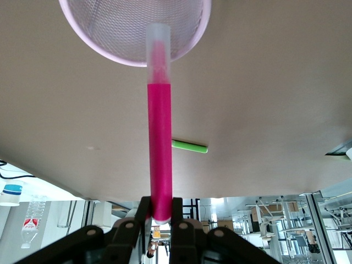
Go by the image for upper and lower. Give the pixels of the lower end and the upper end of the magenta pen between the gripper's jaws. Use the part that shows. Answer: column 162, row 224 and column 157, row 23
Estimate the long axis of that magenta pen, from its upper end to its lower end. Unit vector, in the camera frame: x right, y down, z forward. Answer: x=0.01, y=0.99, z=0.17
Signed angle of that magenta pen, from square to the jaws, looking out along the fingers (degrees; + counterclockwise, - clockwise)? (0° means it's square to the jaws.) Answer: 0
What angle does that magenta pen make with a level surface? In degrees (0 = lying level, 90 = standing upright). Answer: 52°.
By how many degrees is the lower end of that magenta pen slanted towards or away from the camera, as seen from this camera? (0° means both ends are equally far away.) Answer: Away from the camera by 10°.
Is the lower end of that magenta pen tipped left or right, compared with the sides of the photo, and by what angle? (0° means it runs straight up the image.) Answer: Right by 1°.
